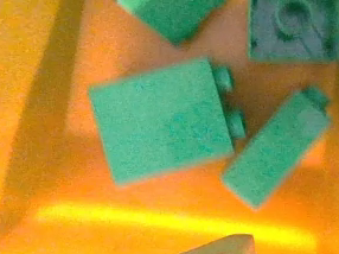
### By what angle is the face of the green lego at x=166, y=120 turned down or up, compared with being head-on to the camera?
5 deg down

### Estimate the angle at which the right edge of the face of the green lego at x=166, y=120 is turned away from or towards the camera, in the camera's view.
11 deg towards

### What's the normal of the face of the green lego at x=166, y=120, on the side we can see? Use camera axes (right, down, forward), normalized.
[-0.18, 0.10, -0.98]

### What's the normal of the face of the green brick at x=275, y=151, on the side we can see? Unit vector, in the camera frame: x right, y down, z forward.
[-0.19, 0.15, -0.97]

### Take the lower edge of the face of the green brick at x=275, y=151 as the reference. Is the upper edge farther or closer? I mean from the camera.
closer

